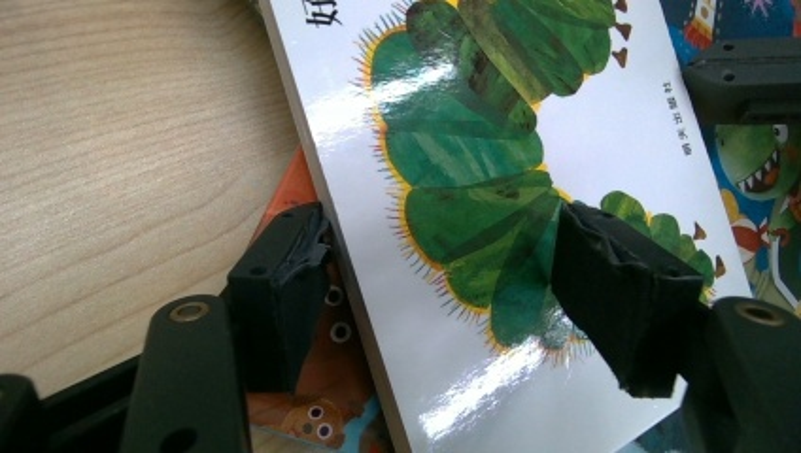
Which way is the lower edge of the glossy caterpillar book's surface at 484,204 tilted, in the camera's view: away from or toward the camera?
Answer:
Toward.
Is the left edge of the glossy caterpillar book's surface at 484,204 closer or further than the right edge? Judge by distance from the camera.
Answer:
Closer.
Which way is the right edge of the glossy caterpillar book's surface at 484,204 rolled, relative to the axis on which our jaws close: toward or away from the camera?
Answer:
Away.
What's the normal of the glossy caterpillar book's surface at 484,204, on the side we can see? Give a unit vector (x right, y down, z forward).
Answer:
(0.34, -0.10, -0.94)
